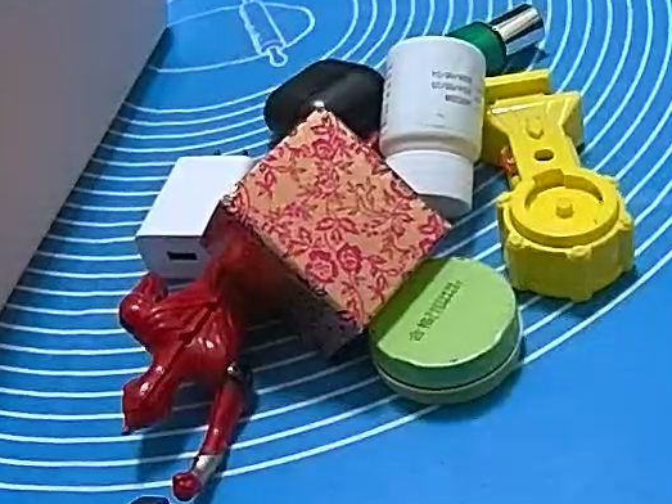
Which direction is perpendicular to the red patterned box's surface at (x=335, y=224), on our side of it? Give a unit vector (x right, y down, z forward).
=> [0.32, -0.35, -0.88]
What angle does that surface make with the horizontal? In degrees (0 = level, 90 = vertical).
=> 39 degrees
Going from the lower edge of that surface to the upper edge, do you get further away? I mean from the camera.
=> yes
